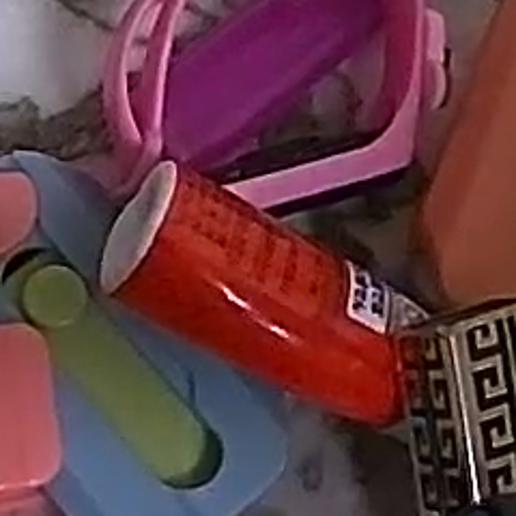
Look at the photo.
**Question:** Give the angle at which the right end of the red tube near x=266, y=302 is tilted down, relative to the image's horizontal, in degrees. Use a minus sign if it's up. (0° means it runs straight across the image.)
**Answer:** 28

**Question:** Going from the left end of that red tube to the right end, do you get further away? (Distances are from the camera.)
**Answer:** yep

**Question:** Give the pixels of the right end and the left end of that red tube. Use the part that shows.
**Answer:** x=416, y=383 and x=116, y=221

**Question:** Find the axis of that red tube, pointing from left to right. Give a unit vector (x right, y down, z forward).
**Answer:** [0.84, 0.46, 0.28]

